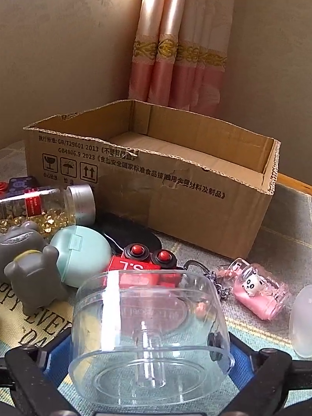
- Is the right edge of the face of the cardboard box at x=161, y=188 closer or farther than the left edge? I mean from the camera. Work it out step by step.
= Normal (right, down, forward): x=-0.38, y=0.43, z=-0.82
Result: Closer.
